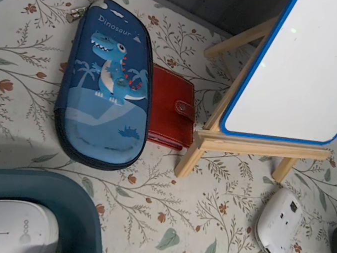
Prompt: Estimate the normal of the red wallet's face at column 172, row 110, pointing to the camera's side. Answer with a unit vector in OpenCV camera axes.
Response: [0.53, -0.39, -0.76]

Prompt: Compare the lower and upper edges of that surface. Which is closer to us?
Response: The lower edge

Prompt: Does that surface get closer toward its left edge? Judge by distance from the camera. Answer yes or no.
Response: Yes

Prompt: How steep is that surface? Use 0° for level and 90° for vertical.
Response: 3°

